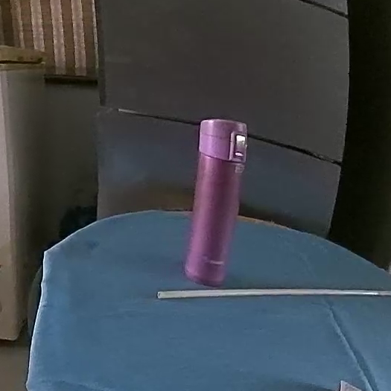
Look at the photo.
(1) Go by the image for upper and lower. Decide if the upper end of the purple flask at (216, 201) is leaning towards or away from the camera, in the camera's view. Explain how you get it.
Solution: Ends: upper (223, 118); lower (202, 284)
Axis, lower to upper (right, down, forward): (0.16, -0.95, -0.28)
Result: towards
